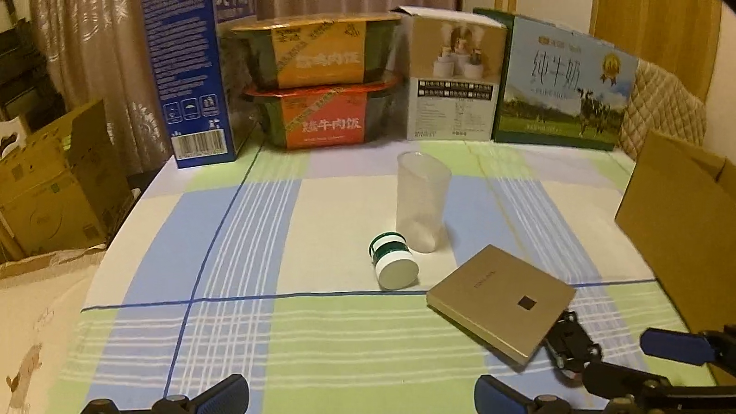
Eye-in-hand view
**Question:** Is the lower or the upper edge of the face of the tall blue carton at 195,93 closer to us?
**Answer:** The upper edge

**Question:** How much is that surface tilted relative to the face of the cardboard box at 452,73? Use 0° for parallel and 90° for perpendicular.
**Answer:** 5 degrees

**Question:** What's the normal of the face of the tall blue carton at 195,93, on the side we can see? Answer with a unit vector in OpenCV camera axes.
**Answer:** [0.07, 0.56, -0.82]

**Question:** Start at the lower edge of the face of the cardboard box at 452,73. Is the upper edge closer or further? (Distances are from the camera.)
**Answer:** Closer

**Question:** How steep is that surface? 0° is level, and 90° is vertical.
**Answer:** 89 degrees

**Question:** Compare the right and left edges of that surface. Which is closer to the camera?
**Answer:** The left edge

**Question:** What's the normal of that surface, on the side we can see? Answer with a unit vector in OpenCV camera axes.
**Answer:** [0.15, 0.55, -0.82]

